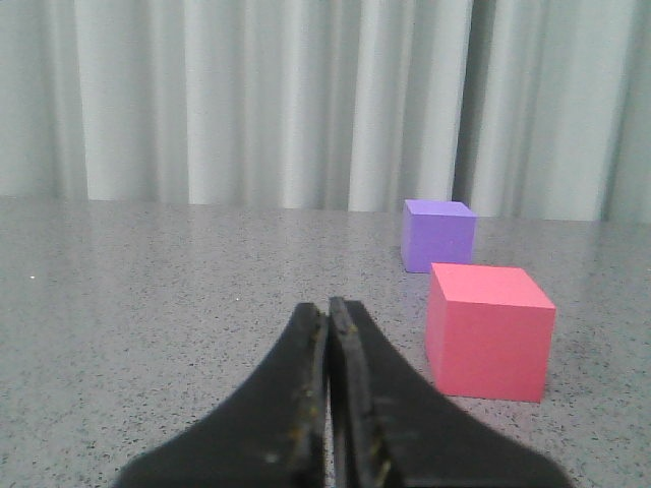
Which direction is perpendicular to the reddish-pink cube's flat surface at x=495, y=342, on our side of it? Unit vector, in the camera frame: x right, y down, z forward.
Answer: x=-0.12, y=0.32, z=-0.94
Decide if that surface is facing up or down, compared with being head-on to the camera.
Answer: Down
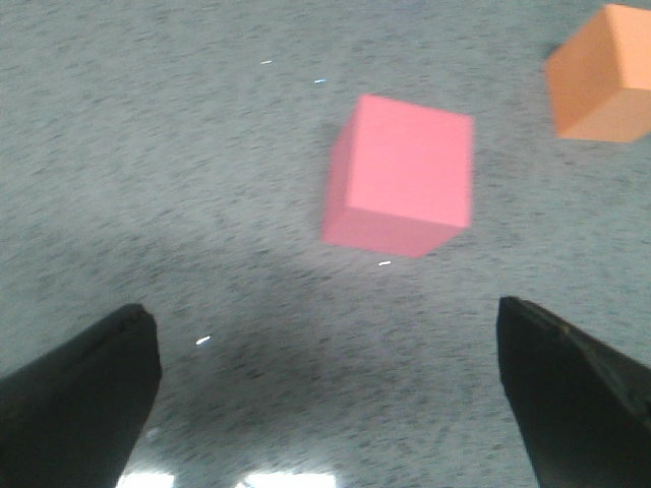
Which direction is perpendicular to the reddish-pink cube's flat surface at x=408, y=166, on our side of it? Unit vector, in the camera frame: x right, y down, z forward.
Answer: x=0.20, y=-0.26, z=-0.94
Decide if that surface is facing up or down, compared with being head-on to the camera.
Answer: Up
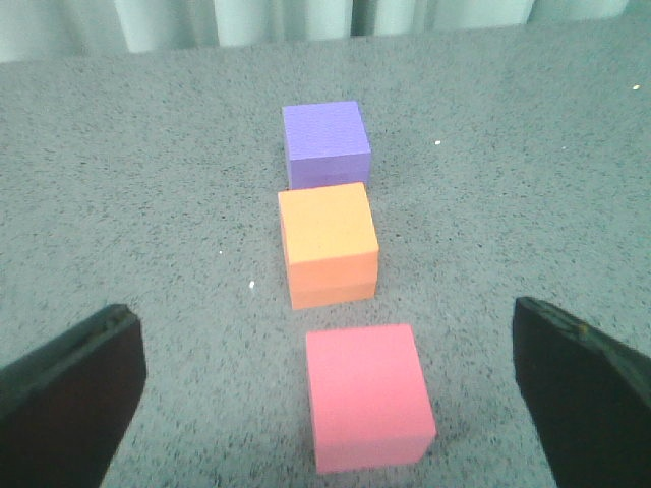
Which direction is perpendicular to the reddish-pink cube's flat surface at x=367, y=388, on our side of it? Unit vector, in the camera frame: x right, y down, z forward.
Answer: x=0.00, y=-0.58, z=-0.82
